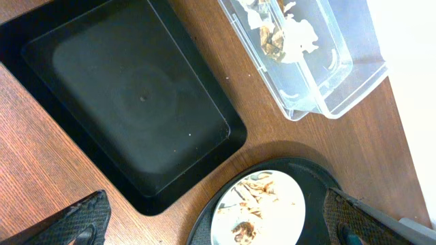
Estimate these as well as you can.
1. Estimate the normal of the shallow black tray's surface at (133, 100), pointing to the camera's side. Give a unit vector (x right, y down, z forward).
x=0.37, y=0.09, z=-0.92
